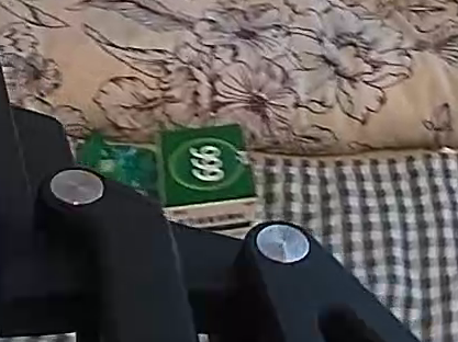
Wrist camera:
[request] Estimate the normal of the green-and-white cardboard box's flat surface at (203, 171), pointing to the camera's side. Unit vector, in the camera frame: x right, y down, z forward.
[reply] [0.07, -0.69, -0.72]
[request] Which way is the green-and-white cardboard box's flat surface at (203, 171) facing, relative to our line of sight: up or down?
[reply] Up.
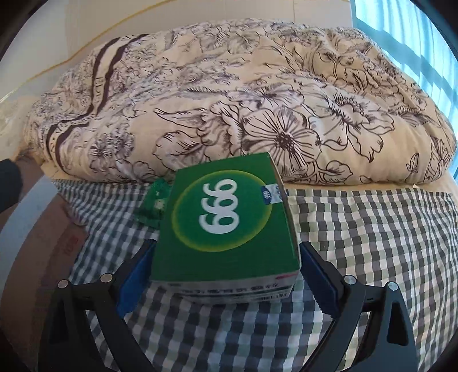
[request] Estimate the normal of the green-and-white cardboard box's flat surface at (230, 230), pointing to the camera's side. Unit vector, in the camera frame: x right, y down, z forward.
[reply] [-0.20, -0.67, -0.71]
